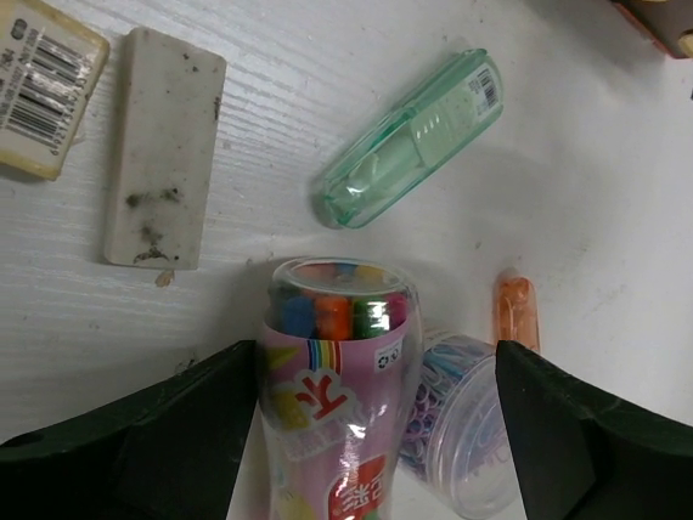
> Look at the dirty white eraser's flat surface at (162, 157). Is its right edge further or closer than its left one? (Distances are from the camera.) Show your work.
Normal (right, down, forward): x=0.54, y=0.16, z=-0.83
Result: Further.
